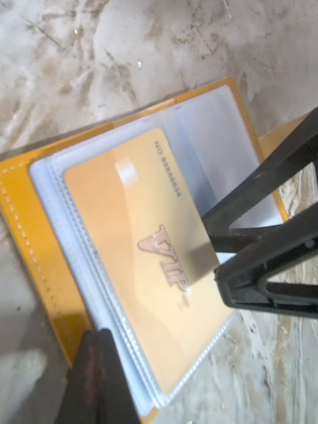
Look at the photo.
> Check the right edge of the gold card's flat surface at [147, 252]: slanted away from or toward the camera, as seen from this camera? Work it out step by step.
Normal (right, down, forward): (0.64, -0.11, -0.76)
Result: away
